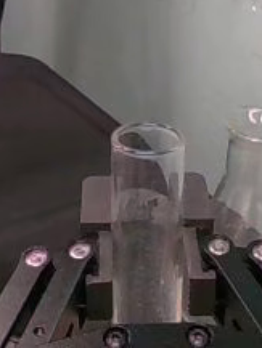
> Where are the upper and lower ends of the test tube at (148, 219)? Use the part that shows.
(145, 124) and (151, 323)
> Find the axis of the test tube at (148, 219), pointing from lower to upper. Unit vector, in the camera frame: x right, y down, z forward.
x=-0.03, y=-0.97, z=-0.25
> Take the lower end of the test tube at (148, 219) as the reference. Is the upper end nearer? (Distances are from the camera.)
yes
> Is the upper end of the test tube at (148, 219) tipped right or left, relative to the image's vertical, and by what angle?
left by 2°
